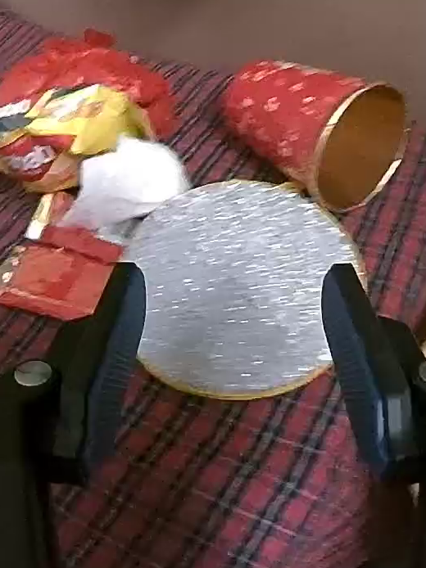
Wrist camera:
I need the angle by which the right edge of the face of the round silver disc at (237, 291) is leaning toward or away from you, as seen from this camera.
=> 2° toward me.
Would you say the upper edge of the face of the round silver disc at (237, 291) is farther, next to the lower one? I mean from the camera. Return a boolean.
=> True
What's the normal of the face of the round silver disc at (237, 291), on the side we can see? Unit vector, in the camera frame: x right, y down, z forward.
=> x=-0.07, y=-0.46, z=-0.88
